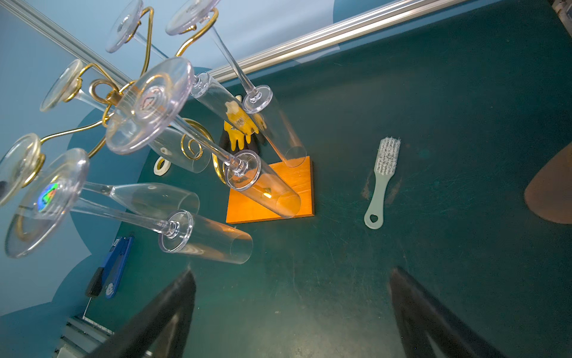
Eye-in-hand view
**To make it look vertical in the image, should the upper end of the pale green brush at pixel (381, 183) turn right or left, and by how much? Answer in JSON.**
{"turn": "left", "degrees": 12}

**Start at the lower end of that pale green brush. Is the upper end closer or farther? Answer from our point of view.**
Farther.

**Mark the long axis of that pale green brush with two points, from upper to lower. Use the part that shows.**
(391, 137) and (371, 228)

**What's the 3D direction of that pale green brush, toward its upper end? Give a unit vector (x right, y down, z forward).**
(0.30, -0.95, 0.11)

